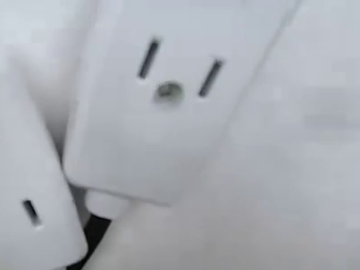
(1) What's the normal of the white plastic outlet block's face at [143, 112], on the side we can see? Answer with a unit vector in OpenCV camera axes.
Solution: [0.21, 0.41, -0.89]
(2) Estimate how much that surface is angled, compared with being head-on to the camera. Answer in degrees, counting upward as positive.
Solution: -21
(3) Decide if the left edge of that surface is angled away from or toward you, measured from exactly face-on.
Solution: toward
